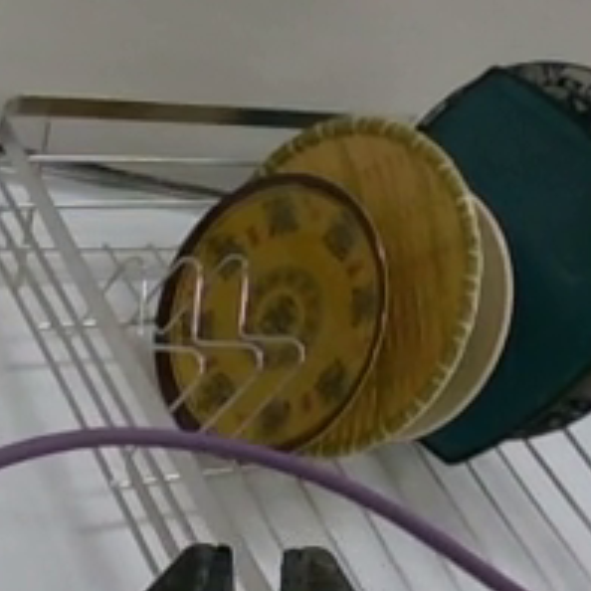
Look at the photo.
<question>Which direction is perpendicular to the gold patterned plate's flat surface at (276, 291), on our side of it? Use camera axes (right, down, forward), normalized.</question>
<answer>[-0.55, -0.22, -0.81]</answer>
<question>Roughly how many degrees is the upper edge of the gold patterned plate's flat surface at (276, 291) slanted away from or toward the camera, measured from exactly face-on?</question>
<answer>Away by 15°</answer>
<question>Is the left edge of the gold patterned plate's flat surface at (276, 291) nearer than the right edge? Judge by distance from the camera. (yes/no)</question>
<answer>No</answer>
